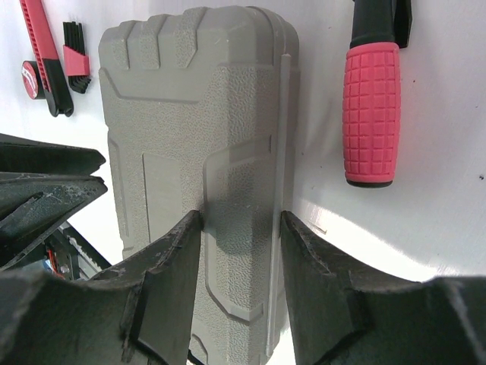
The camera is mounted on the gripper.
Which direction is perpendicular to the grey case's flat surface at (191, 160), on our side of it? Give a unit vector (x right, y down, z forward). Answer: [-0.59, 0.24, -0.77]
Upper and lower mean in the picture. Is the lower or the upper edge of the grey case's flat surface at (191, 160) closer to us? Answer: the upper edge
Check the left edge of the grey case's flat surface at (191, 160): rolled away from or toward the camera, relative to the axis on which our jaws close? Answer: away from the camera
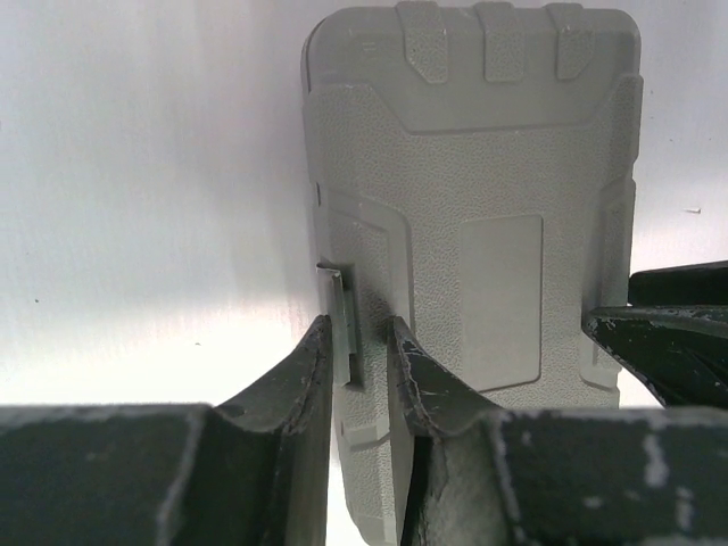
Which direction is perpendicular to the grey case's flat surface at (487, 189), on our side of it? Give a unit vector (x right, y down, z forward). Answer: [0.21, 0.21, -0.95]
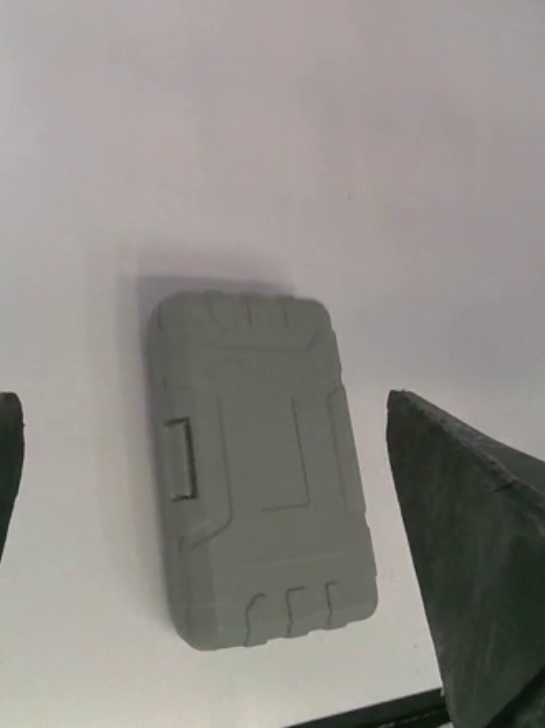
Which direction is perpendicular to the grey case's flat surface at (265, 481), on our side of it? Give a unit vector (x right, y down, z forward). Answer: [0.48, -0.28, -0.83]
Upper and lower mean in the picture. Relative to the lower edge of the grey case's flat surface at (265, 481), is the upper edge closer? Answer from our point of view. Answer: nope
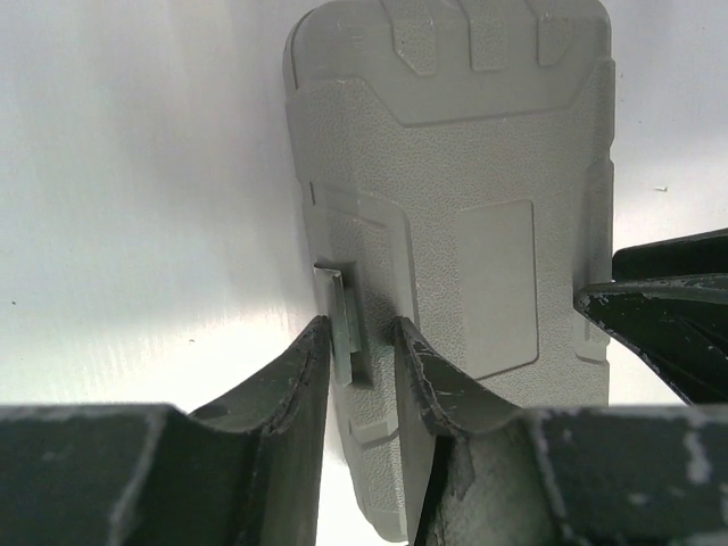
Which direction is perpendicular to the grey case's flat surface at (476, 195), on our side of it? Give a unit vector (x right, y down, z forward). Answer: [0.32, 0.20, -0.93]
